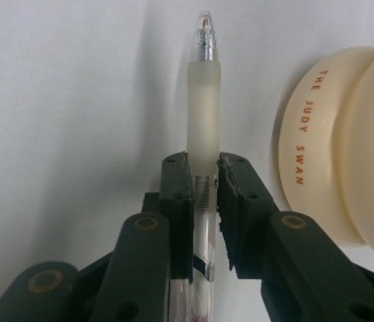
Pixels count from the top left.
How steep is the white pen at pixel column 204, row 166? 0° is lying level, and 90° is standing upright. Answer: 3°
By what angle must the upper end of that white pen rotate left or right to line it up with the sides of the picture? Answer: 0°
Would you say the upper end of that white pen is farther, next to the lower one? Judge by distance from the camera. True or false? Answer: false
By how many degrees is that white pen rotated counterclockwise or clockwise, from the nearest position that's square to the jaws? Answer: counterclockwise by 1°
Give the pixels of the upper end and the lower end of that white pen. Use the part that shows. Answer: column 205, row 12 and column 204, row 321
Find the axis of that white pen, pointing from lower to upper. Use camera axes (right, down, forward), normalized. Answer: (0.00, -0.99, -0.13)
